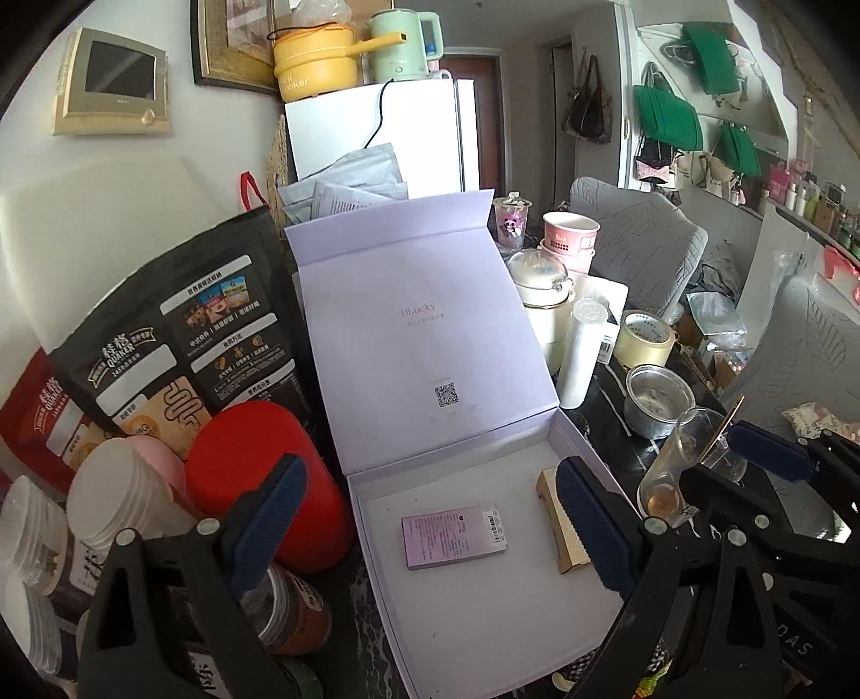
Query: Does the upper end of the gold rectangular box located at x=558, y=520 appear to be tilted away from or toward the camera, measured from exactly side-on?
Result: Away.
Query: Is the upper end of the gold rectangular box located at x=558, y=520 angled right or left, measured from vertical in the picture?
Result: Left.
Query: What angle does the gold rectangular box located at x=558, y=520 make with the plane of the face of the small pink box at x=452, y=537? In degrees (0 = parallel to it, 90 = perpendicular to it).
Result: 4°.
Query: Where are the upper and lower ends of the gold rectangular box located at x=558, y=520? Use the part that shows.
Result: x=539, y=470 and x=576, y=569
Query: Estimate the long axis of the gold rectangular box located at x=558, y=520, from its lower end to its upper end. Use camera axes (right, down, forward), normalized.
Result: [-0.14, -0.57, 0.81]
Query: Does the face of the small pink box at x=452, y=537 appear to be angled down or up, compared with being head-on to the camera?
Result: Up.
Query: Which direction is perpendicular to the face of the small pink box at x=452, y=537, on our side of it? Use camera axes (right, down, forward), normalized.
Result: [-0.08, -0.76, -0.65]
